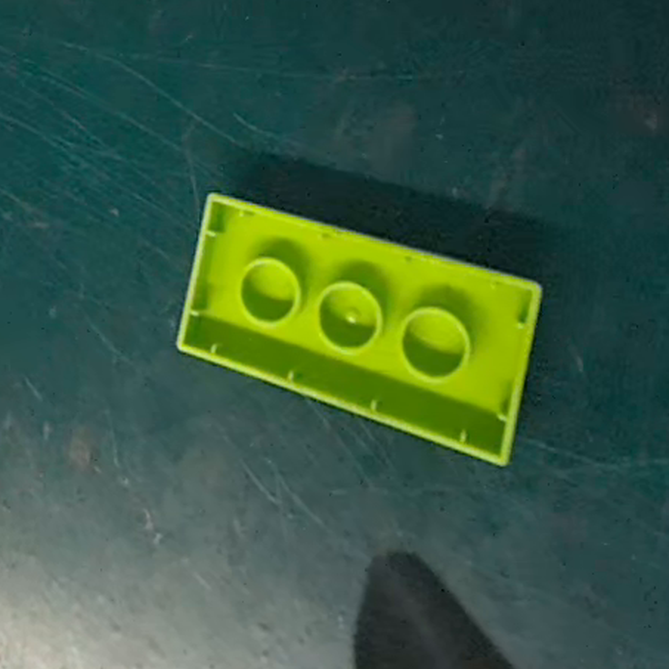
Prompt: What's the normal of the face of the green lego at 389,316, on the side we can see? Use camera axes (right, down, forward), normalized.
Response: (-0.14, 0.16, -0.98)

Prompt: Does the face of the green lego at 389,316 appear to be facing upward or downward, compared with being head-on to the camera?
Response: down

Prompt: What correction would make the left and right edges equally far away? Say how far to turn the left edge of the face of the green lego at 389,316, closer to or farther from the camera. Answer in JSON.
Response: {"turn": "closer", "degrees": 5}

